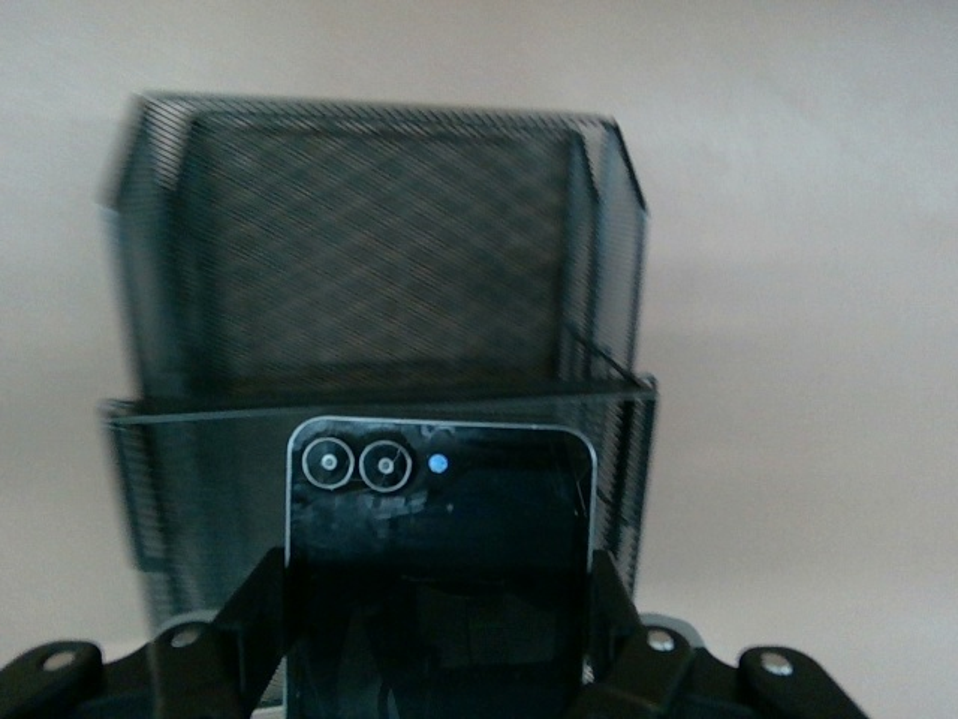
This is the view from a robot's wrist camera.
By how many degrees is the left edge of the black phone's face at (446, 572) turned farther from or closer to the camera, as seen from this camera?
3° farther
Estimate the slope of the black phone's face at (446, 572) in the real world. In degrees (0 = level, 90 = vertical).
19°
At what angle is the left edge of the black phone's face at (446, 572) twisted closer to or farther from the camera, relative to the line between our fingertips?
0°
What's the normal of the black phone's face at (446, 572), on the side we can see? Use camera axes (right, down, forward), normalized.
(0.00, 0.02, -1.00)
